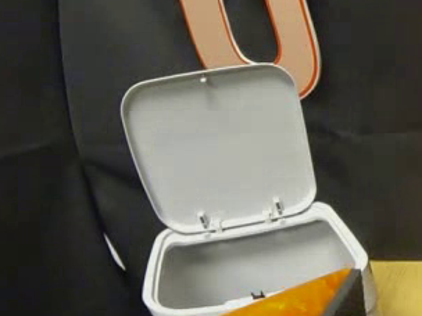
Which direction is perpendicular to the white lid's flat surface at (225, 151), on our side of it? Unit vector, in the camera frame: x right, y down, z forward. (0.04, 0.36, -0.93)
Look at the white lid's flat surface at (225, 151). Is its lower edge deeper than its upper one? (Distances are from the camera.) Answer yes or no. Yes.
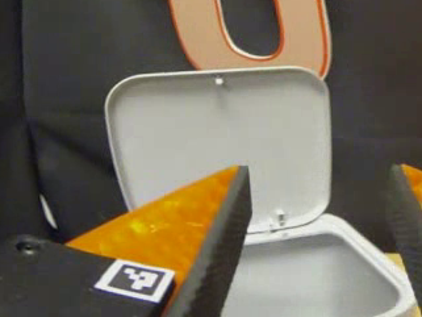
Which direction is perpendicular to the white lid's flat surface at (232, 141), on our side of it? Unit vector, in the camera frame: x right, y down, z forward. (0.14, 0.47, -0.87)
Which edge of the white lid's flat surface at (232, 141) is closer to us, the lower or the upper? Upper.
